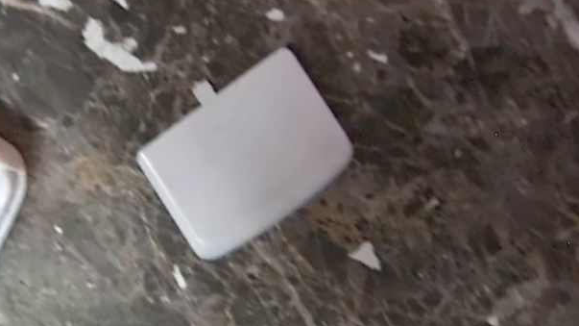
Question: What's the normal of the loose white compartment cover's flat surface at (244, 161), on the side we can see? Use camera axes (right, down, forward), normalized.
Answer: x=0.20, y=0.13, z=-0.97

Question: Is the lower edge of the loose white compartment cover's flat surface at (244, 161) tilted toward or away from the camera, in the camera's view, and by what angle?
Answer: Away by 8 deg.

